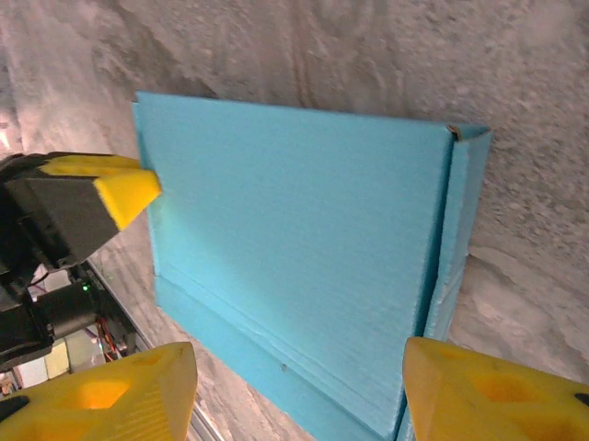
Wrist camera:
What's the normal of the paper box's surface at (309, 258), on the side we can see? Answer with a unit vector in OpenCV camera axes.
[-0.68, 0.26, -0.68]
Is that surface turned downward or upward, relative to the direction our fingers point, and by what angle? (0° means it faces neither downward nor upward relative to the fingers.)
Up by 6 deg
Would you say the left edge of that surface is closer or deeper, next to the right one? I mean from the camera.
Deeper
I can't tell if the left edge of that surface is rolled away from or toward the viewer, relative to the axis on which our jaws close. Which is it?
Away
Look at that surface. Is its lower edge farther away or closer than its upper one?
Farther away
